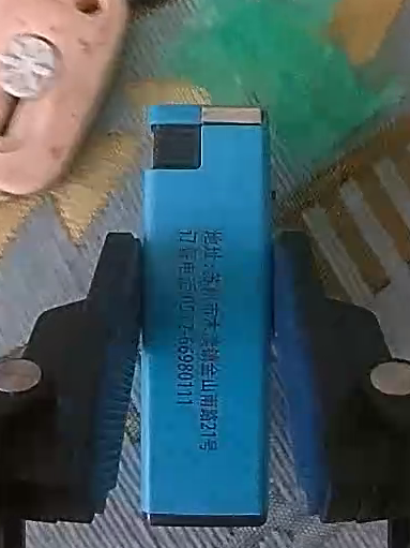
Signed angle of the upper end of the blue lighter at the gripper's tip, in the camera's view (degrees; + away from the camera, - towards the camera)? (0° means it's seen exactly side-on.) 1
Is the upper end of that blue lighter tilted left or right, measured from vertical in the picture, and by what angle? 0°
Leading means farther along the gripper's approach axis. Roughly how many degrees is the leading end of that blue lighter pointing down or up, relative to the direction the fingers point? 53° up
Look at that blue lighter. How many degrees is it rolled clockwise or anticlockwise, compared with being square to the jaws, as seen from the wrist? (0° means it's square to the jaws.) 0°
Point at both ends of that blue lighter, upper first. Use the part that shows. (204, 105) and (206, 525)
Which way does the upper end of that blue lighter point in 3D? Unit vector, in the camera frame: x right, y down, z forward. x=-0.01, y=-1.00, z=0.08
